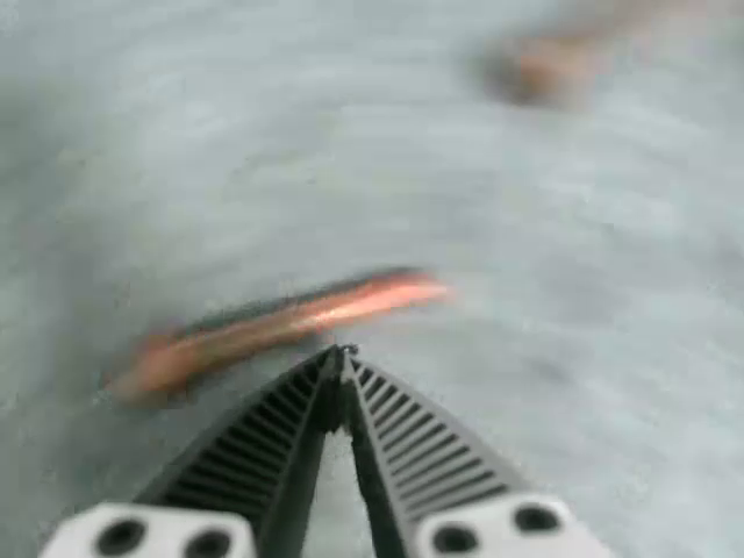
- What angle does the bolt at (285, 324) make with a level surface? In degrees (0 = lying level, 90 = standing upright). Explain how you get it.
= Ends: right (442, 275); left (107, 380)
Axis, left to right (right, down, forward): x=0.95, y=-0.30, z=-0.06
Up: x=-0.08, y=-0.07, z=-0.99
Result: 0°
